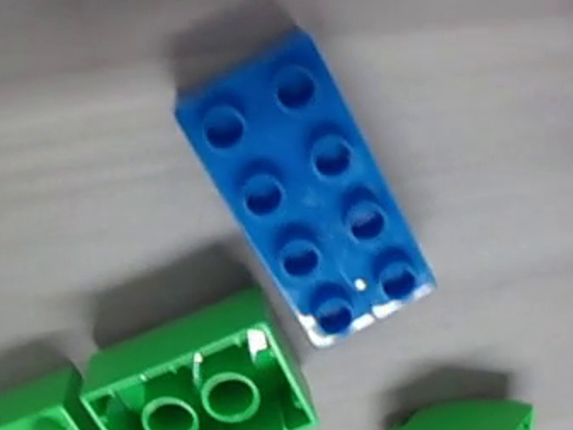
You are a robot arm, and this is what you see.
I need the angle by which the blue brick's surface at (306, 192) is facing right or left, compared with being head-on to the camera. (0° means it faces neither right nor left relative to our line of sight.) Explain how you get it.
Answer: Normal (right, down, forward): (0.14, 0.29, -0.95)
Result: Right by 10 degrees
